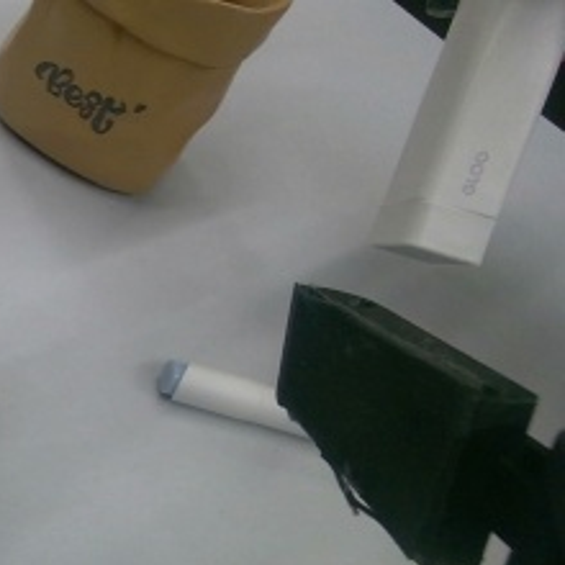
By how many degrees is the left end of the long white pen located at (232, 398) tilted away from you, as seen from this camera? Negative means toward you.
-33
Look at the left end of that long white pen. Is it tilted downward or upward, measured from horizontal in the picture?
up
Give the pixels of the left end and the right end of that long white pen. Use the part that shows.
(160, 372) and (310, 426)
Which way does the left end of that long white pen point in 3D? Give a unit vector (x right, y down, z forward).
x=-0.77, y=-0.35, z=-0.54
